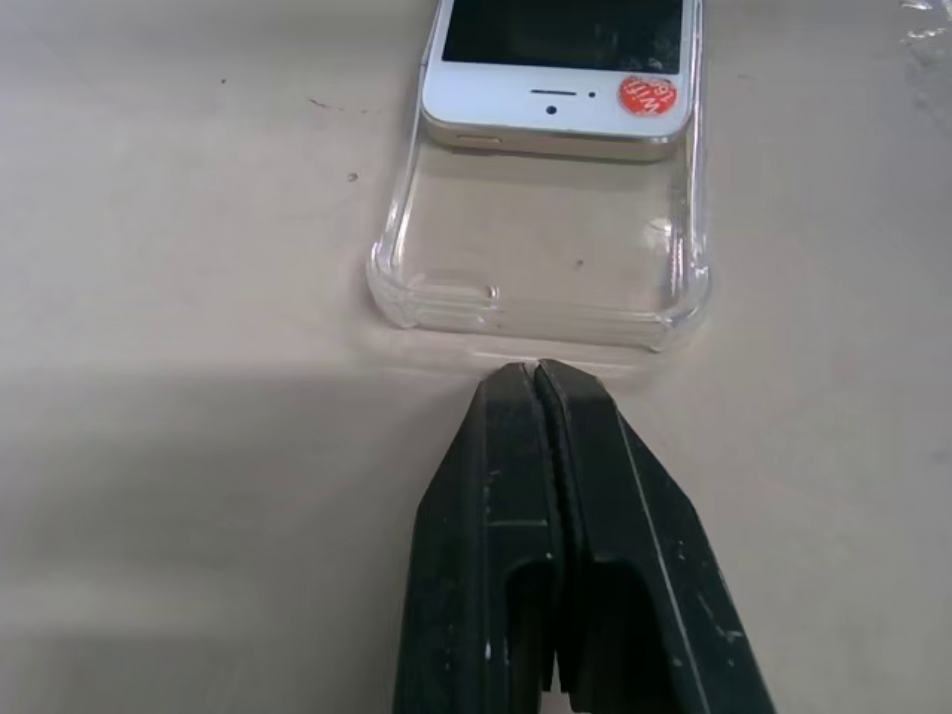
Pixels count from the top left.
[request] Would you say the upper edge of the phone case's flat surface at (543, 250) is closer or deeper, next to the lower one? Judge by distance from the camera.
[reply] Deeper
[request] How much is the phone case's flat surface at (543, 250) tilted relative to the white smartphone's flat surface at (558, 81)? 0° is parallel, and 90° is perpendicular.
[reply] 5°
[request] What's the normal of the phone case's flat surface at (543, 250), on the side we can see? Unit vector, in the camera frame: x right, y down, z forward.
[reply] x=-0.05, y=-0.34, z=-0.94
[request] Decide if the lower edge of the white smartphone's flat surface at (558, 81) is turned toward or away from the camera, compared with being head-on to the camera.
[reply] Toward the camera
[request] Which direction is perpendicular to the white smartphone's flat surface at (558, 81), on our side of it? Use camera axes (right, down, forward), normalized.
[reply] x=-0.05, y=-0.42, z=-0.90
